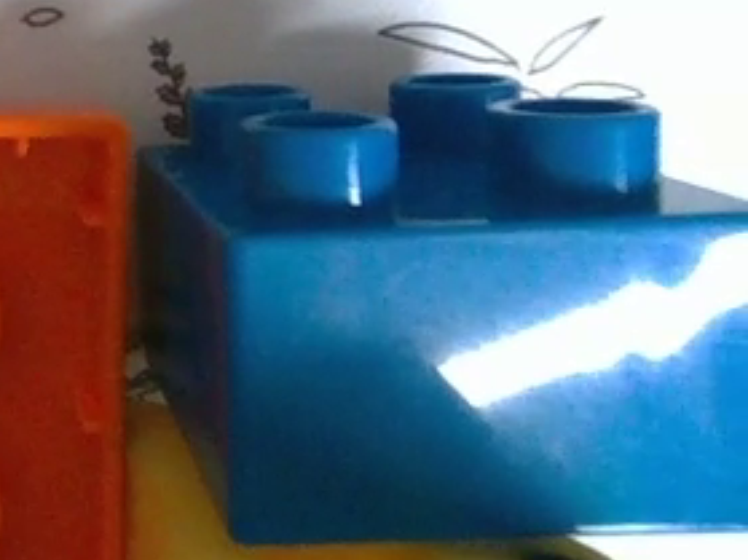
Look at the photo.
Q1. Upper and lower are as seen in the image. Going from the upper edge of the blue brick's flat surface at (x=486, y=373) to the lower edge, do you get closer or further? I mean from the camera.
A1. Further.

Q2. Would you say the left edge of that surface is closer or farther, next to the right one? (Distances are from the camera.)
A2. Closer.

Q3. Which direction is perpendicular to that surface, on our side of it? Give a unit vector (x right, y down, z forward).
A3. (0.37, 0.19, -0.91)

